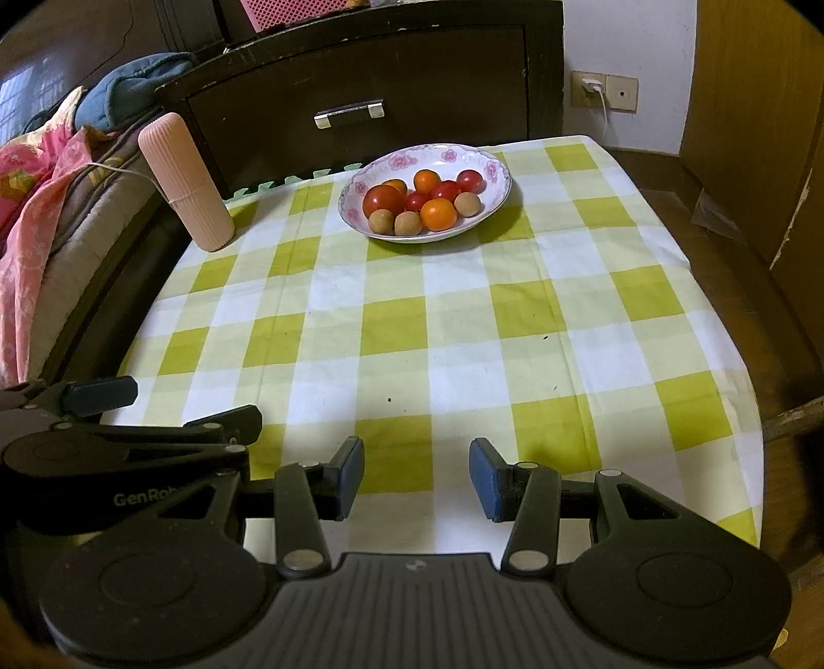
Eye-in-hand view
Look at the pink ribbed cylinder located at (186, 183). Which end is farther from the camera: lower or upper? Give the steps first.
Ends: lower (221, 247); upper (155, 119)
Axis, upper to lower (right, down, forward): x=0.12, y=0.59, z=0.80
Result: Lower.
